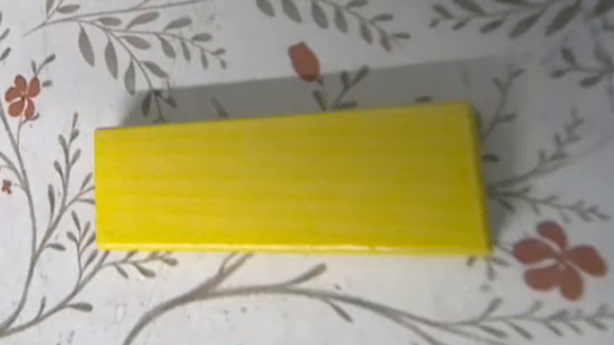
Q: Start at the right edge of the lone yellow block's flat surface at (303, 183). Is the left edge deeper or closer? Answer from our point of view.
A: Deeper.
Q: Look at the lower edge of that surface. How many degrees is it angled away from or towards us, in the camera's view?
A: 1° away.
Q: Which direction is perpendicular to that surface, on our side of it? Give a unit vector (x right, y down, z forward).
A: [-0.22, 0.01, -0.98]
